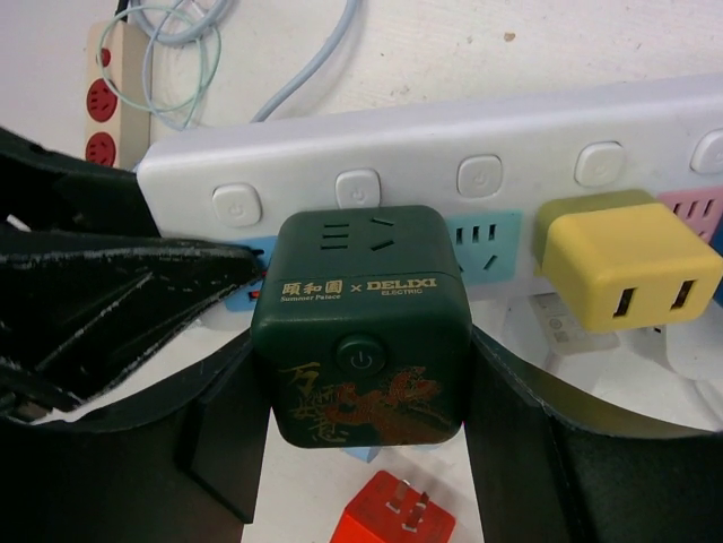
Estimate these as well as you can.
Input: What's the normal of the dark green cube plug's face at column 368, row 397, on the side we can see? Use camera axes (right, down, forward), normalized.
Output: (-0.03, 0.46, -0.89)
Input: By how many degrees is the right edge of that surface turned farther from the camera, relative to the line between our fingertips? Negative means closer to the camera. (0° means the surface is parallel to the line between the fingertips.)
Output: 0
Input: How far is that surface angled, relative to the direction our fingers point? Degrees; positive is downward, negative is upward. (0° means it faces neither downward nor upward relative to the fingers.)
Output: -22
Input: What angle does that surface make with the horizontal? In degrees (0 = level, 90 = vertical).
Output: 35 degrees
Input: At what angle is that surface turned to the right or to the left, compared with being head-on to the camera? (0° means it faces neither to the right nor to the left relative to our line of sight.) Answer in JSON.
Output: {"direction": "left", "degrees": 1}
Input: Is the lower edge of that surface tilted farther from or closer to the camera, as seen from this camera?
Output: farther
